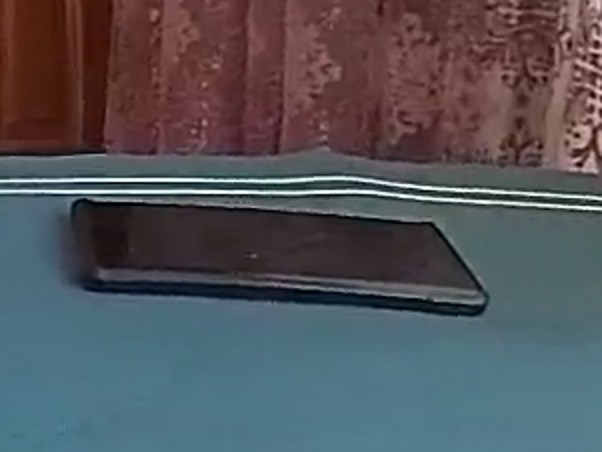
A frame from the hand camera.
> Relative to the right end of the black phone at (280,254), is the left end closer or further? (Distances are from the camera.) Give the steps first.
Ends: left (70,238); right (488,277)
Axis, right to left (right, down, forward): (-0.97, -0.07, -0.21)
Result: closer
